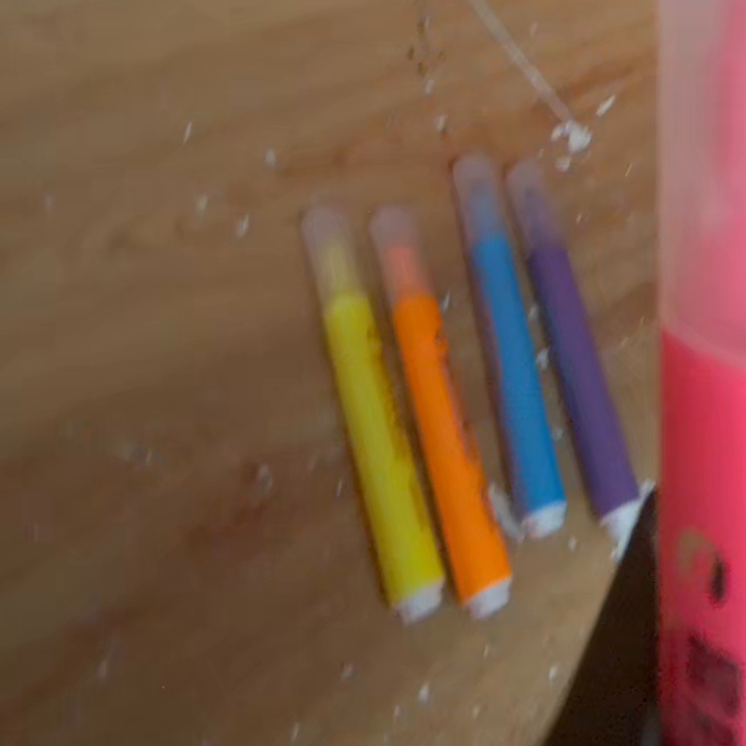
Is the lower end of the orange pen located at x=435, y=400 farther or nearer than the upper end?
nearer

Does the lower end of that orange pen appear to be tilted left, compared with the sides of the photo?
no

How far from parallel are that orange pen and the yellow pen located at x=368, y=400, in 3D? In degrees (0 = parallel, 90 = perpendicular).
2 degrees

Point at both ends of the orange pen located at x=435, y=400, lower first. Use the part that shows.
x=489, y=615 and x=386, y=206

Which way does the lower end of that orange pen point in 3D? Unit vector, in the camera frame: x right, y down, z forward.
x=0.26, y=0.90, z=-0.35

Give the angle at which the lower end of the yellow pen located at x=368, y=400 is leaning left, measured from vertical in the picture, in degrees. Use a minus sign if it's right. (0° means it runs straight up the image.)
-14

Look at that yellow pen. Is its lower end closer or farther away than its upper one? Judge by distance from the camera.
closer

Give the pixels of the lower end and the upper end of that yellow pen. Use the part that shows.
x=422, y=617 and x=318, y=203

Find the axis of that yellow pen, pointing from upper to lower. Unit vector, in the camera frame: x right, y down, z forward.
x=0.29, y=0.89, z=-0.34

